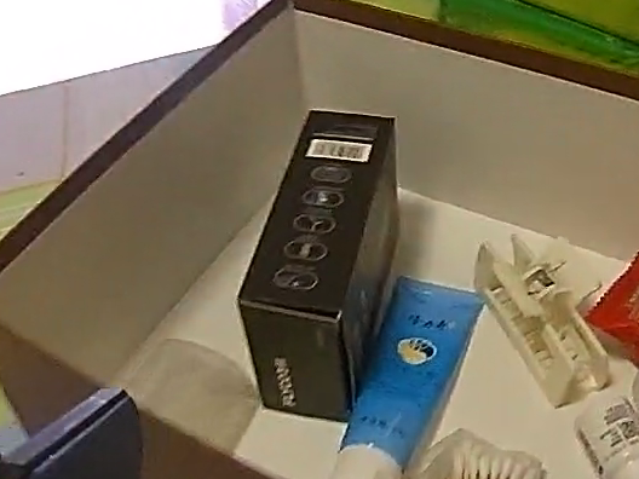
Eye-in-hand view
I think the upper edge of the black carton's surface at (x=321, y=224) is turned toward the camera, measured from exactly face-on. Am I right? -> nope
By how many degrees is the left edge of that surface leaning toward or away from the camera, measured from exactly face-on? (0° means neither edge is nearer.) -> away by 3 degrees
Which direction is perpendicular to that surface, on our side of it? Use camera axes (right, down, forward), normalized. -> x=-0.04, y=-0.69, z=-0.73
